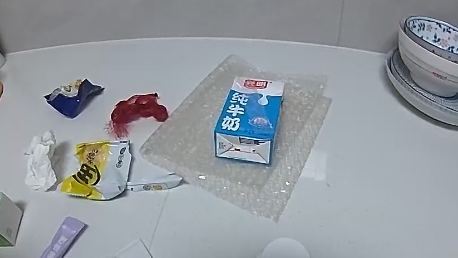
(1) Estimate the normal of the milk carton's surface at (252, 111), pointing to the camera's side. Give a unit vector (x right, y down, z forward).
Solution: x=-0.01, y=-0.74, z=-0.67
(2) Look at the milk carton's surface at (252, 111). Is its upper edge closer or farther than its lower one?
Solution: Farther.
